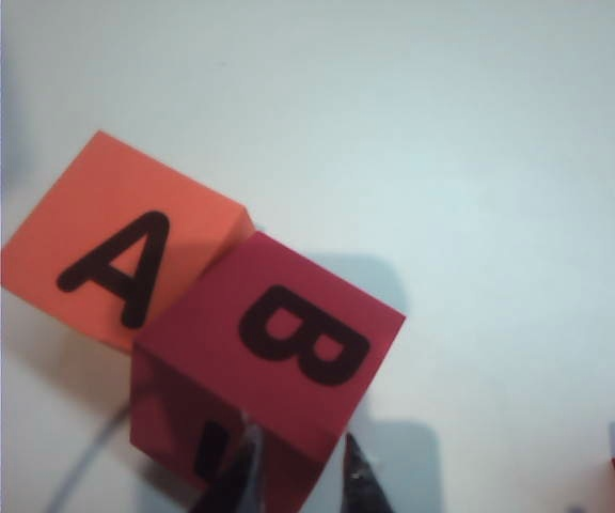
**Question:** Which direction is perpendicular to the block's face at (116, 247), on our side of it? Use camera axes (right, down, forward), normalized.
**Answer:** (0.01, -0.34, -0.94)

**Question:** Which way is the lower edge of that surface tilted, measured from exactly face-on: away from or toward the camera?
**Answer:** toward

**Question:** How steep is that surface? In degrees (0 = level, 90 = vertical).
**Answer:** 5°

